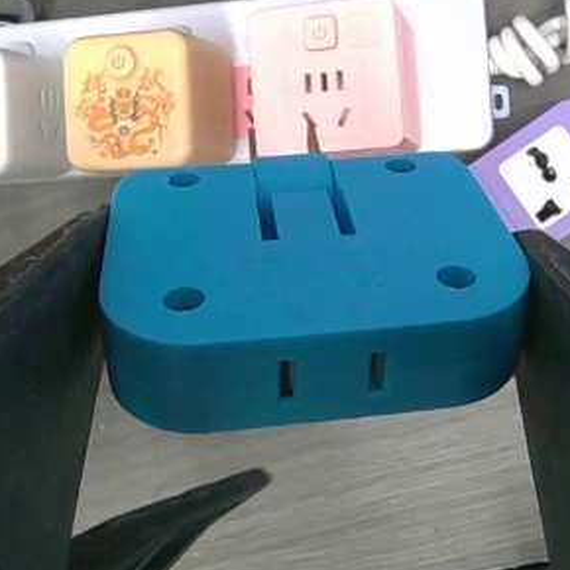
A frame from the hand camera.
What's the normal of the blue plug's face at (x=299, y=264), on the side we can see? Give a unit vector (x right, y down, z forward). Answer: [-0.02, -0.79, -0.61]
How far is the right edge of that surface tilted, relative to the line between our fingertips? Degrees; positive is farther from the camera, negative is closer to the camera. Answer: 0
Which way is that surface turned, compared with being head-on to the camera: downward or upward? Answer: Upward.
